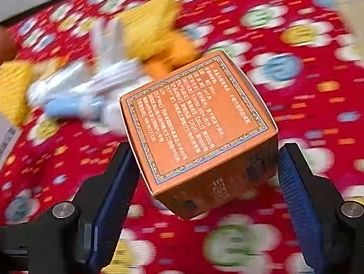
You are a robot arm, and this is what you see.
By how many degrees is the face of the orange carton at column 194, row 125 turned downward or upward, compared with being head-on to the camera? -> up by 28 degrees
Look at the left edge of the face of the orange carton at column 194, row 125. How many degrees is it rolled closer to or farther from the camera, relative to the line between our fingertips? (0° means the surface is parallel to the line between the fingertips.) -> farther by 11 degrees
